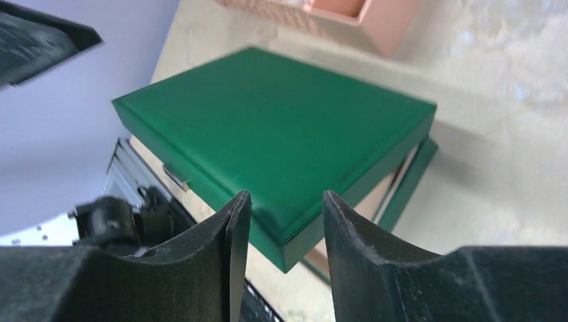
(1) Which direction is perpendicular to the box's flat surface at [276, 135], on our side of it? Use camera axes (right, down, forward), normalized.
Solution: [-0.08, -0.75, -0.66]
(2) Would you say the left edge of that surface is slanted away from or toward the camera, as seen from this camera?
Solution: away from the camera
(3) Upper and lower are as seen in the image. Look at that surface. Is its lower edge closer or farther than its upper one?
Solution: closer
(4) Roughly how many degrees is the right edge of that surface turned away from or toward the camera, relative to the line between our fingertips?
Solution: 4° toward the camera
